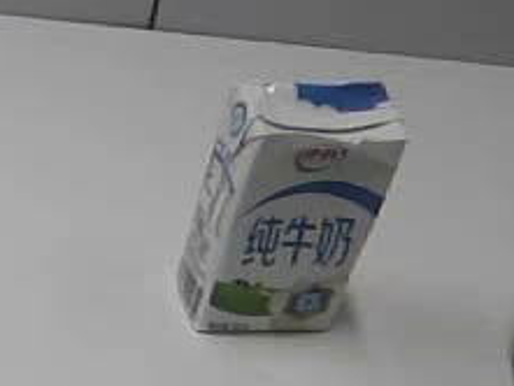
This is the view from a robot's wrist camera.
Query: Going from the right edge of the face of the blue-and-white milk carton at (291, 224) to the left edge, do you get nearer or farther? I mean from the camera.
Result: Nearer
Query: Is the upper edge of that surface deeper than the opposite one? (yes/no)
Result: No
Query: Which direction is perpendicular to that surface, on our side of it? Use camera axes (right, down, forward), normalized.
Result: [0.27, 0.60, -0.76]
